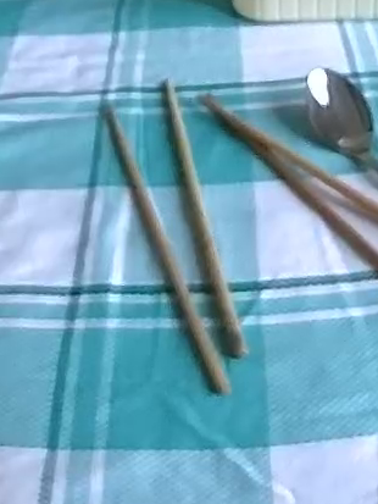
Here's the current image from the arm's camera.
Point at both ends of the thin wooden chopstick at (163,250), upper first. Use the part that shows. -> (104,103) and (222,395)
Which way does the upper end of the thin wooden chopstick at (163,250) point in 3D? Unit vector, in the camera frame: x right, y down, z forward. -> [-0.31, -0.71, 0.64]
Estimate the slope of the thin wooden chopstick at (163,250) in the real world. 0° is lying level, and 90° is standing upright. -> 0°
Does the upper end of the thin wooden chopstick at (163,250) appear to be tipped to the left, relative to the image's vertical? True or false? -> true
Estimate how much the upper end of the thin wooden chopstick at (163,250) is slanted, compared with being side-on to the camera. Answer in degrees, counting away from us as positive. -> 43
